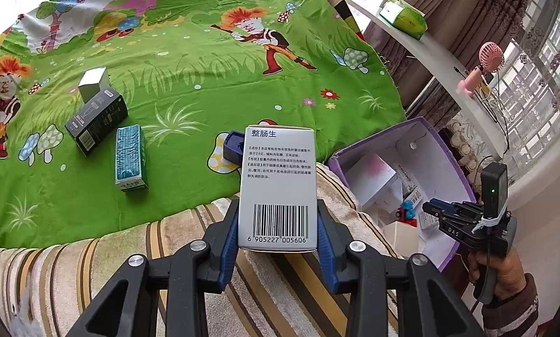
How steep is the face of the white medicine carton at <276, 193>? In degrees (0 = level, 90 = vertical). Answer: 14 degrees
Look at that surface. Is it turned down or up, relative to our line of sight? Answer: Up
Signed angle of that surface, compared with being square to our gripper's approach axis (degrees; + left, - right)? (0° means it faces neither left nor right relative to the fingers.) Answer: -3
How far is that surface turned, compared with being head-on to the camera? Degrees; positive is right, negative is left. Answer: 4
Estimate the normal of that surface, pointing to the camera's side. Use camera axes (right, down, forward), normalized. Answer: x=0.07, y=-0.34, z=-0.94
